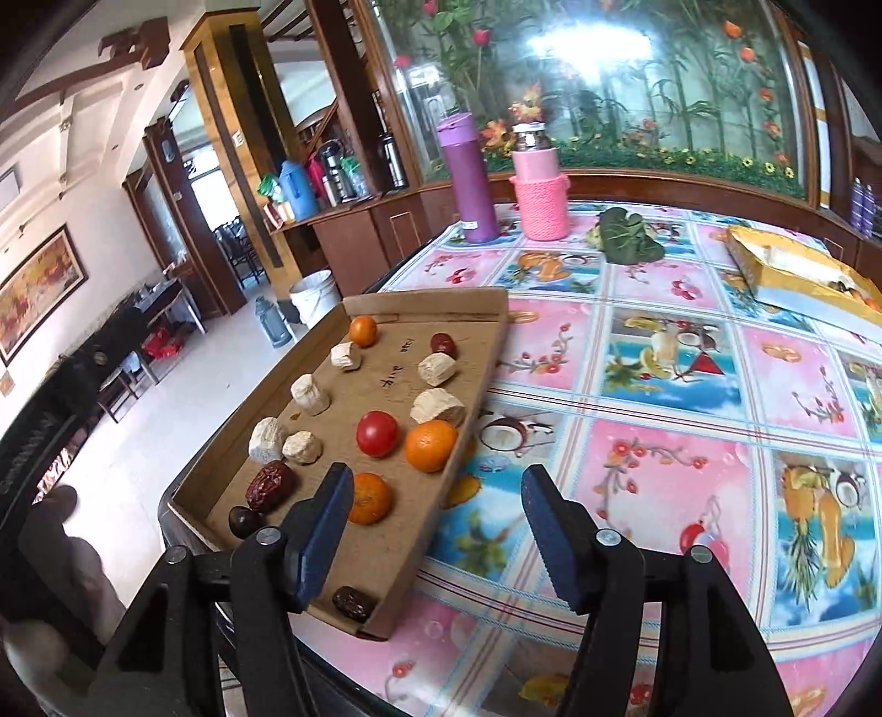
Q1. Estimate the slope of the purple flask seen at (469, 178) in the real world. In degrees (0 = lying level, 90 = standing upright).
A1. 89 deg

